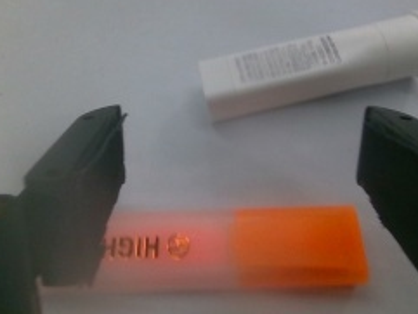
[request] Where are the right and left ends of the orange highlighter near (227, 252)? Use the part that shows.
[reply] (363, 245) and (94, 258)
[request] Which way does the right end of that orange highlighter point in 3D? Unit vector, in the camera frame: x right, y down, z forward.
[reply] (0.99, -0.07, -0.11)
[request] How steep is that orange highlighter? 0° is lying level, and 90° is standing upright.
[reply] 3 degrees
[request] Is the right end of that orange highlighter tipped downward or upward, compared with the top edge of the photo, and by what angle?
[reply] Upward by 3 degrees
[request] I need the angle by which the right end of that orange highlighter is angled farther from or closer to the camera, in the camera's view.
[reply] Closer to the camera by 5 degrees
